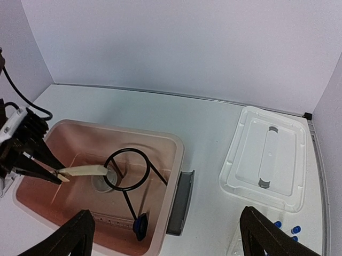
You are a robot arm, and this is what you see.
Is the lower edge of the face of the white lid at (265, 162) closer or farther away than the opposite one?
Closer
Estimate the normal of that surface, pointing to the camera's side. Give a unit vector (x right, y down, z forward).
[-0.07, -0.67, -0.74]
